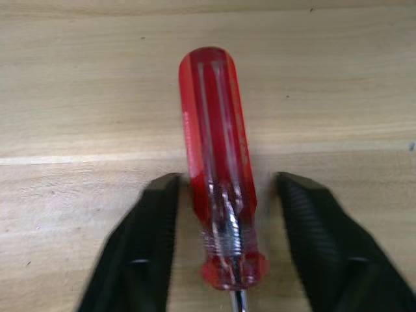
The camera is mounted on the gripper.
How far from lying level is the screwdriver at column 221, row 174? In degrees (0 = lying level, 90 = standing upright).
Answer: 0 degrees
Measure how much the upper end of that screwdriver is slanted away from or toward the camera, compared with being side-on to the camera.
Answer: away by 7 degrees
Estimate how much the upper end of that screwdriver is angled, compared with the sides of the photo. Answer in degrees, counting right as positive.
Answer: -8
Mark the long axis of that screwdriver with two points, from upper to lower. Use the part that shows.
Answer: column 202, row 47 and column 241, row 311
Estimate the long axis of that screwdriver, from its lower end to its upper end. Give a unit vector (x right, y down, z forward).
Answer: (-0.14, -0.98, 0.17)
